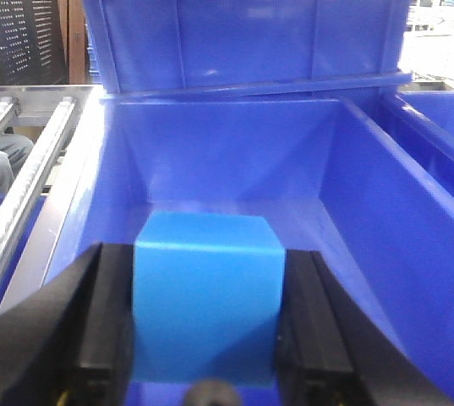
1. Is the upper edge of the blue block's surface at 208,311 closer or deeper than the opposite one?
closer
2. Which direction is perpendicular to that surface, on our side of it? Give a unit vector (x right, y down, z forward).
(0.02, 0.32, -0.95)
